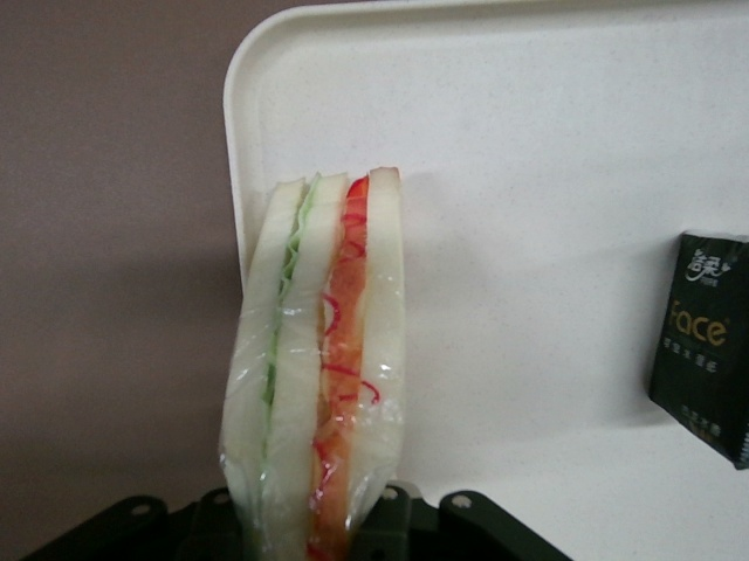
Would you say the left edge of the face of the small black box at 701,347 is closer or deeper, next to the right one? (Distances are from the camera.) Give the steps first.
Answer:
Normal (right, down, forward): x=-1.00, y=-0.08, z=0.03
Result: Deeper
